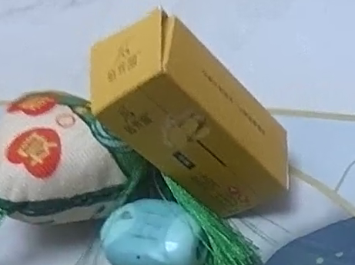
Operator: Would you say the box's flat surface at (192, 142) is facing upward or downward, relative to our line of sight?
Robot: downward
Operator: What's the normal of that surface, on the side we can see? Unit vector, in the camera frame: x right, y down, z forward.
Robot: x=-0.06, y=0.69, z=-0.72
